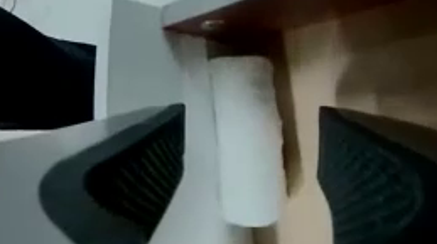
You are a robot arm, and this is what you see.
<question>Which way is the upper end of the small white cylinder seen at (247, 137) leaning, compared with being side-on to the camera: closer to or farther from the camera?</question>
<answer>closer to the camera</answer>
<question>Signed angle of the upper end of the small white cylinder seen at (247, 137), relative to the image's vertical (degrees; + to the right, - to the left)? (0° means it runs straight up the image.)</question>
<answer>-5</answer>
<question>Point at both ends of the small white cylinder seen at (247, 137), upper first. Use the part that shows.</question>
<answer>(241, 54) and (256, 227)</answer>
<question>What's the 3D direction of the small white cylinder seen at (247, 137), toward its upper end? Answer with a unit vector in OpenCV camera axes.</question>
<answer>[-0.07, -0.98, -0.16]</answer>
